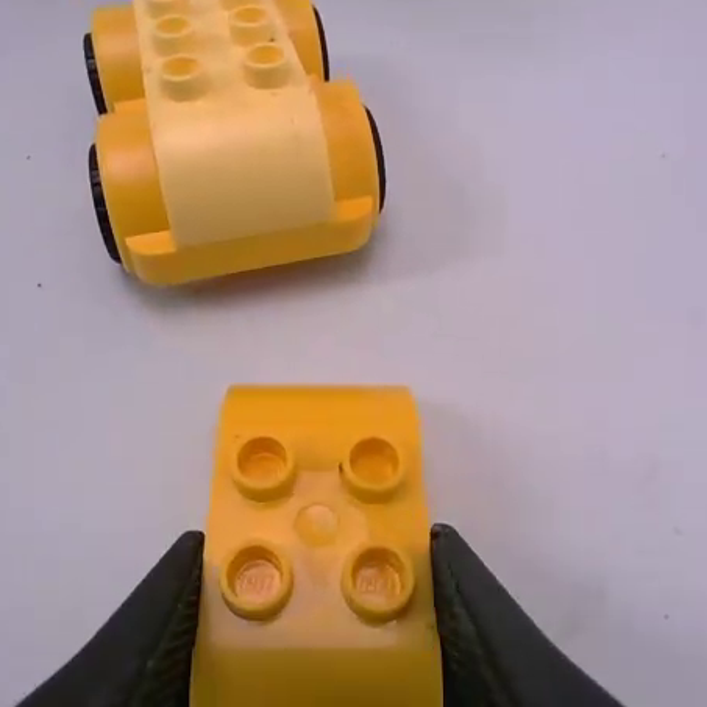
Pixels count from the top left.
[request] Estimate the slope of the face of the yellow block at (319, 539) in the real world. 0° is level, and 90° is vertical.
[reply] 1°
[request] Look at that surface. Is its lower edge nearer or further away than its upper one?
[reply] nearer
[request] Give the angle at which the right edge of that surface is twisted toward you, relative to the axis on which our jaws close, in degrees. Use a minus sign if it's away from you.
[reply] 0
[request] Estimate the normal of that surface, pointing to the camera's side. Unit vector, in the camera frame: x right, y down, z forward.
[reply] [0.04, -0.56, -0.83]
